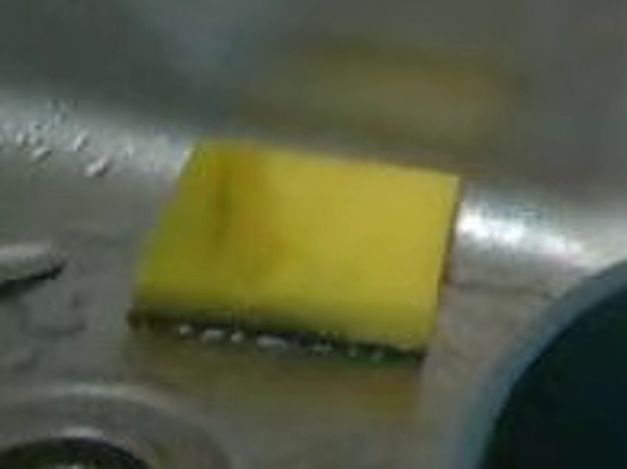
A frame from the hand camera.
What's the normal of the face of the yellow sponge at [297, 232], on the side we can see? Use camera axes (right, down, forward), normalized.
[0.01, -0.63, -0.78]
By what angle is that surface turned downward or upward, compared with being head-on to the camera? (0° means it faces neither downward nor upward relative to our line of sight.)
39 deg upward
